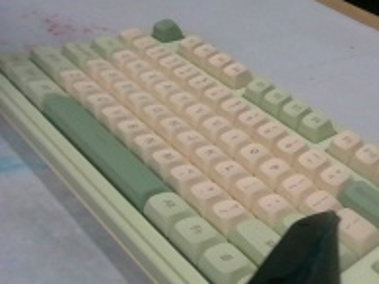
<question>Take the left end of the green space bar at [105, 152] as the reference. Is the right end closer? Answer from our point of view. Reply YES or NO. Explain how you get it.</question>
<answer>Ends: right [155, 200]; left [47, 96]
Axis, left to right (right, down, forward): [0.47, 0.42, -0.77]
Result: YES</answer>
